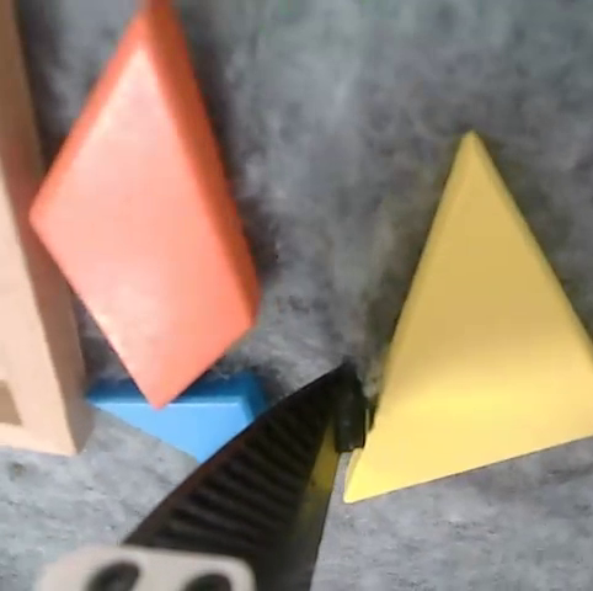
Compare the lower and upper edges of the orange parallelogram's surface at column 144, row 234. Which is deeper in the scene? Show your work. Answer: Normal (right, down, forward): (-0.16, 0.70, -0.69)
Result: lower
